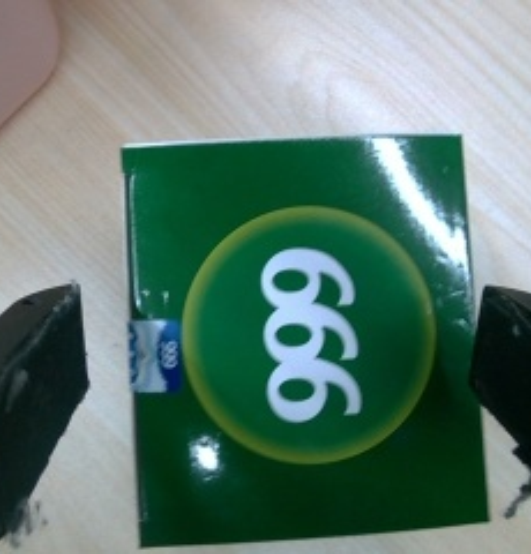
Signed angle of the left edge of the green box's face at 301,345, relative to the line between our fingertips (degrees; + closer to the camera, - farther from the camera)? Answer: 1
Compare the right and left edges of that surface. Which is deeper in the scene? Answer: The right edge
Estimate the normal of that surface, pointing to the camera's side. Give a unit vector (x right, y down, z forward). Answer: (0.09, -0.04, -0.99)
